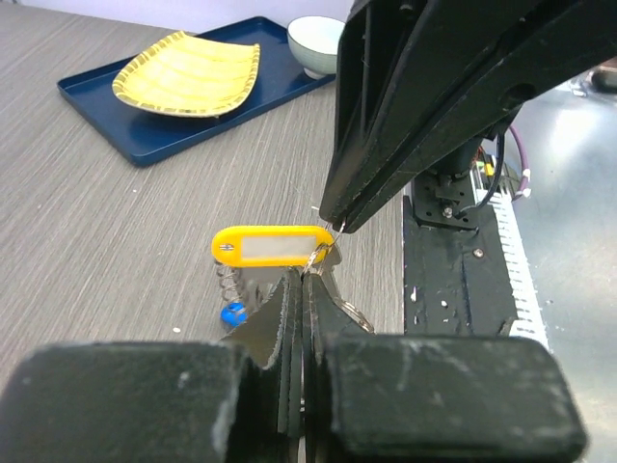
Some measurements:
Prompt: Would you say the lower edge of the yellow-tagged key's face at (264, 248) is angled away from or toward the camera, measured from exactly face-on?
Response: Away.

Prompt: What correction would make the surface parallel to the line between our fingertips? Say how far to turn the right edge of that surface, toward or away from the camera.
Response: Turn it 5 degrees toward the camera.

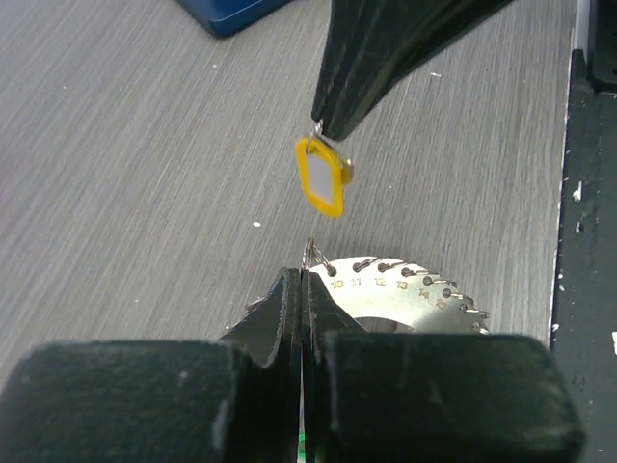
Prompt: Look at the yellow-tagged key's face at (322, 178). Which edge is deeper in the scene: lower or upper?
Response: Lower.

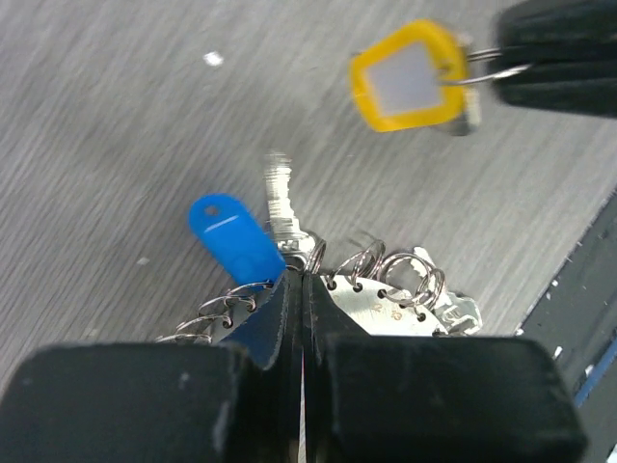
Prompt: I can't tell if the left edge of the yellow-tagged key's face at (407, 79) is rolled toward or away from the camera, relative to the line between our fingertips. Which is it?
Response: Away.

